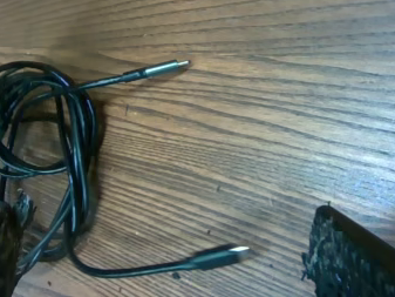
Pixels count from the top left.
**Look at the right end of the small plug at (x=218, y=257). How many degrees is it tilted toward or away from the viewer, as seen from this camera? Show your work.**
Ends: right (x=250, y=250); left (x=187, y=263)
Axis, left to right (right, down, forward): [0.85, -0.30, -0.43]
Result: 27 deg toward.

